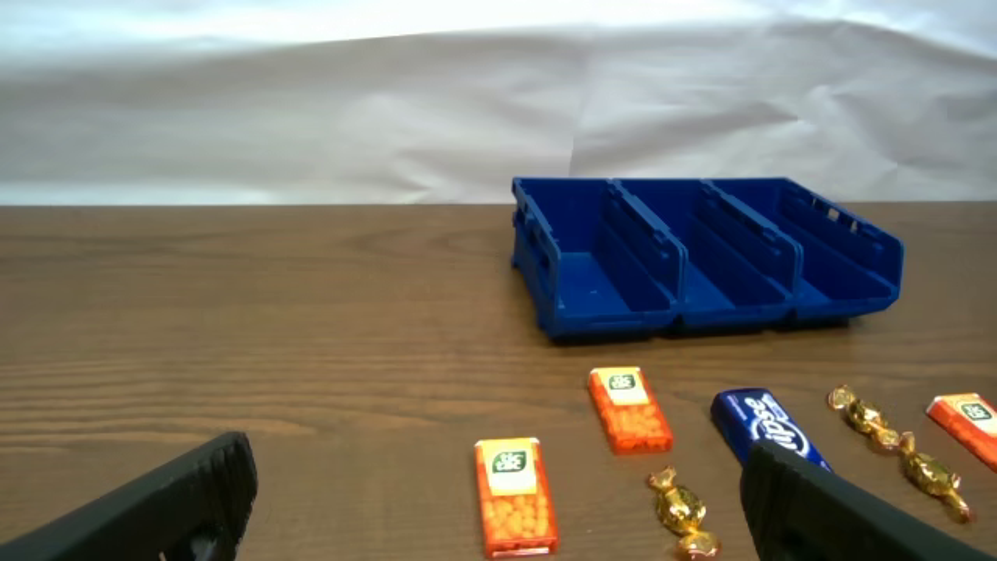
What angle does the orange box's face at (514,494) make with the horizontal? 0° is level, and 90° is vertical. 5°
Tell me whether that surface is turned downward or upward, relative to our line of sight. Up
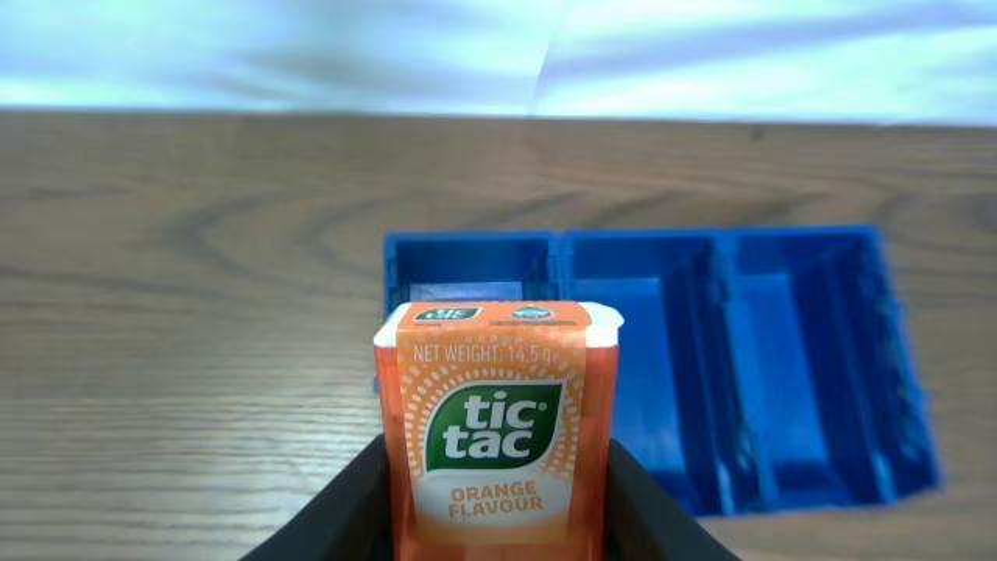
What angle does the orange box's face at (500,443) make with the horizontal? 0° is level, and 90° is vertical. 27°
